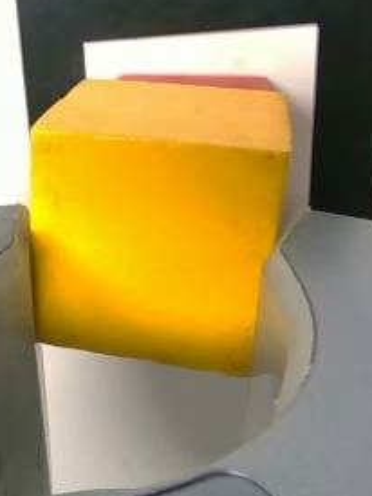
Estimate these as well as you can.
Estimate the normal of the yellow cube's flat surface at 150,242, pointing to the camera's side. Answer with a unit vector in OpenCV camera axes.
(-0.11, 0.27, -0.96)
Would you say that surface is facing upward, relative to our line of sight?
nope
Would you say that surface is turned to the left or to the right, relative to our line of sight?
left
